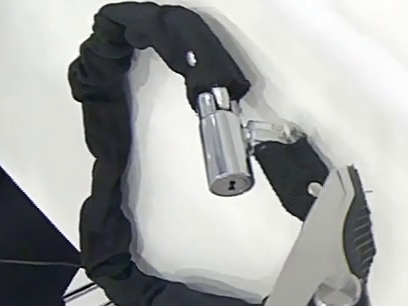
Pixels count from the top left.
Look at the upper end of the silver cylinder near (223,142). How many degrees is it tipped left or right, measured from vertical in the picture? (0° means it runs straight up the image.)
12° left.

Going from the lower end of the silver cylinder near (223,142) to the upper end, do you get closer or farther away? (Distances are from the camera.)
Farther away.

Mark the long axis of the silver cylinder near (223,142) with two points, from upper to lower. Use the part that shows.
(211,88) and (234,195)

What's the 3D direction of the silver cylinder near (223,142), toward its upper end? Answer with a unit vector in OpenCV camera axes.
x=-0.14, y=-0.84, z=0.52

